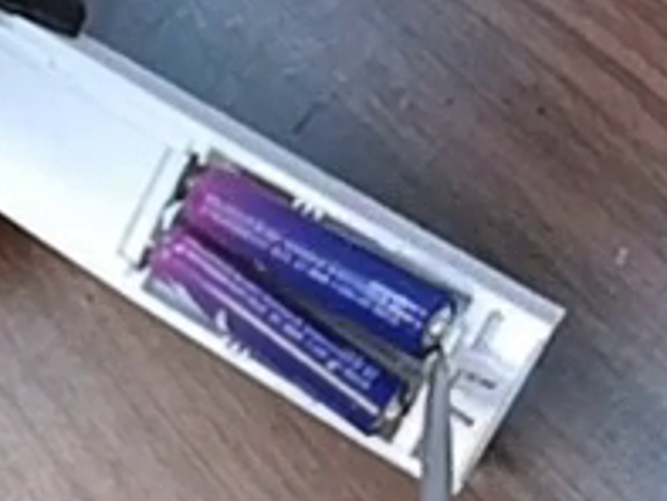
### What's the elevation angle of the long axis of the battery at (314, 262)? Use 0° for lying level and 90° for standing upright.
4 degrees

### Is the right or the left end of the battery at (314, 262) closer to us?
the right end

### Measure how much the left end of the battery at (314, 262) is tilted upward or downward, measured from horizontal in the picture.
upward by 30 degrees

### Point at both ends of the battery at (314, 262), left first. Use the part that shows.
(186, 187) and (443, 336)

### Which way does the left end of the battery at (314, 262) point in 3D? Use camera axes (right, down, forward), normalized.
(-0.84, -0.48, 0.24)

